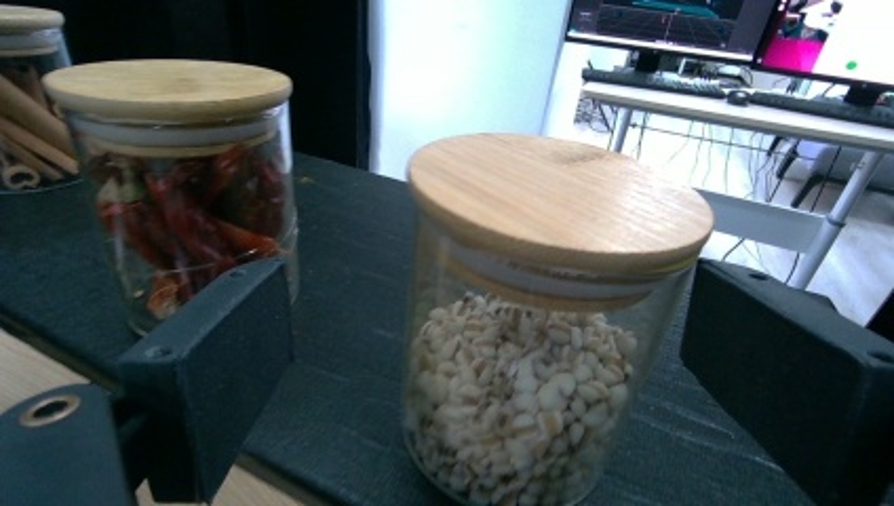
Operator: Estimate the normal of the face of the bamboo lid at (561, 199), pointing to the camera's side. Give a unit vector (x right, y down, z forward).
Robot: x=0.09, y=-0.84, z=-0.53
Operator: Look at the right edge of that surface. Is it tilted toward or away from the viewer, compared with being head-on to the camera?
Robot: away
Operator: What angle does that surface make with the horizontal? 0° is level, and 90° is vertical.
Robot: 1°
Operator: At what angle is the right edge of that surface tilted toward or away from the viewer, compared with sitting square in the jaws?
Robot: 4° away
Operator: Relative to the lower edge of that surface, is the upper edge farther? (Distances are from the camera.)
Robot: yes
